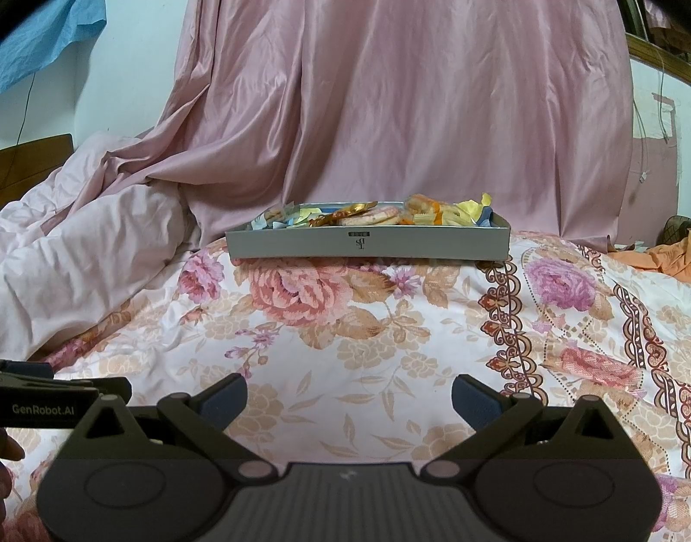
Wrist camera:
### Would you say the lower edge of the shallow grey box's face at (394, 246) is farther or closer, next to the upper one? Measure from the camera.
farther

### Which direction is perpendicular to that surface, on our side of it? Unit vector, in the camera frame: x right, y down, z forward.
[-0.24, 0.48, -0.84]

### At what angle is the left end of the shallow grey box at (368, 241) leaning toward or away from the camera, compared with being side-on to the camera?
away by 14°

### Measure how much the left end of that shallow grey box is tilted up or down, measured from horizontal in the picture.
up by 1°

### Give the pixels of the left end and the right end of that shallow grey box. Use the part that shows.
(226, 244) and (510, 247)

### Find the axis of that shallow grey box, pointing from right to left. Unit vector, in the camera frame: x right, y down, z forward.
[-0.96, -0.02, 0.27]

